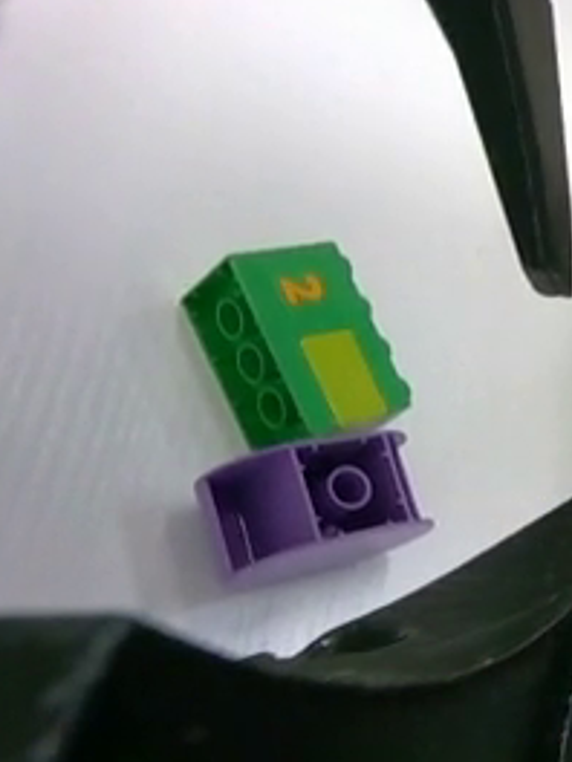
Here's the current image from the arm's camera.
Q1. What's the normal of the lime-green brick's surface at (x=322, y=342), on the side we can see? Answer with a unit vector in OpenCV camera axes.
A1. x=0.44, y=-0.41, z=-0.80

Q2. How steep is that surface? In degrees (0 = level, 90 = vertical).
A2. 1°

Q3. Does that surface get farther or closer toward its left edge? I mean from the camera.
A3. Closer

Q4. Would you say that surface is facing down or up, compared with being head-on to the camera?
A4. Up

